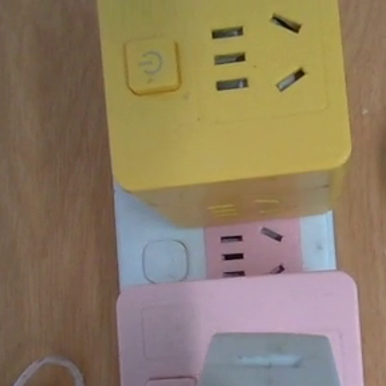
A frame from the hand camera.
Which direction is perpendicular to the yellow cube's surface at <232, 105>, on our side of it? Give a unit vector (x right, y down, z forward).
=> [-0.19, -0.22, -0.96]
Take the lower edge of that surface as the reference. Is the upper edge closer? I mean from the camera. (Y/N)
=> N
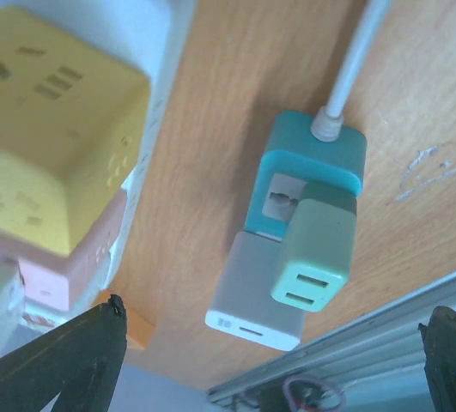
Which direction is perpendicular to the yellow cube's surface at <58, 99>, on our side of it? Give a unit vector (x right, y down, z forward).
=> [0.35, -0.46, -0.81]
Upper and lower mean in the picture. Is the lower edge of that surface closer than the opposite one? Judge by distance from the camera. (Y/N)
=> Y
